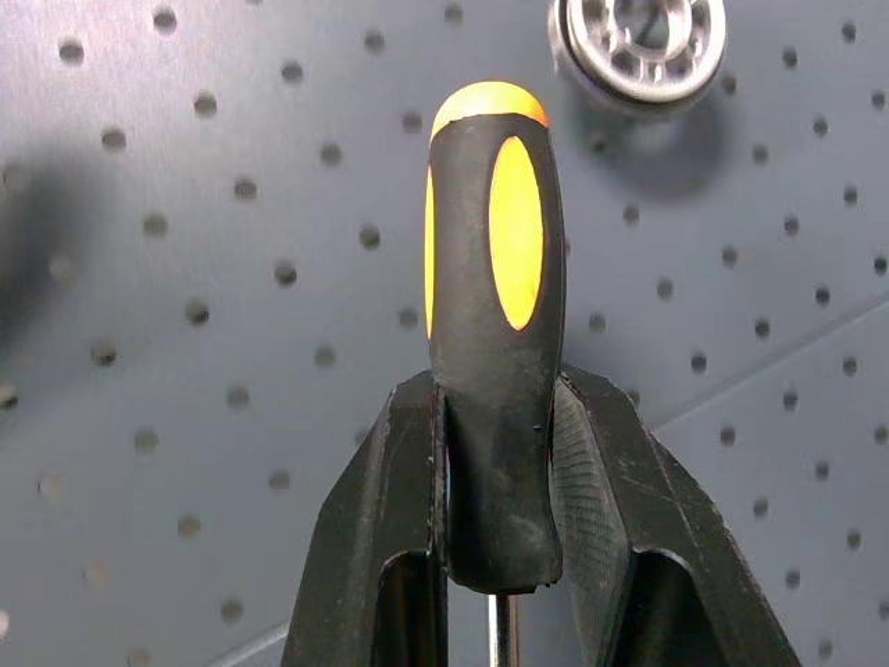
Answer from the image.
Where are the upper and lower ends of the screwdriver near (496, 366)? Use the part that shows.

(485, 82) and (507, 666)

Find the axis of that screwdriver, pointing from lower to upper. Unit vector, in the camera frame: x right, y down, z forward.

[-0.03, -1.00, 0.06]

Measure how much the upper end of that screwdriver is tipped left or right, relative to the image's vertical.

2° left

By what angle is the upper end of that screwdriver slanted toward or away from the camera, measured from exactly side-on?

0°

